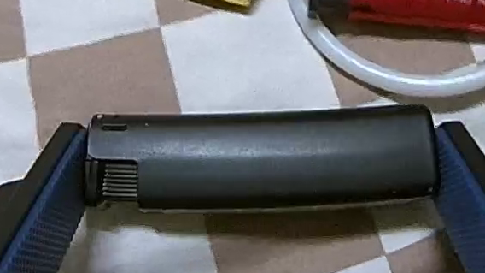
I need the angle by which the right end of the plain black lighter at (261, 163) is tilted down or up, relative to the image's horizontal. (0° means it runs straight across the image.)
1 degree up.

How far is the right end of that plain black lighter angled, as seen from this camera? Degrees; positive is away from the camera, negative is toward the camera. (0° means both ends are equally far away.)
-1

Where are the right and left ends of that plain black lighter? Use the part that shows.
(438, 154) and (84, 159)

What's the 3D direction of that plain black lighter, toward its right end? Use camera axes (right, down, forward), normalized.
(1.00, -0.01, -0.05)

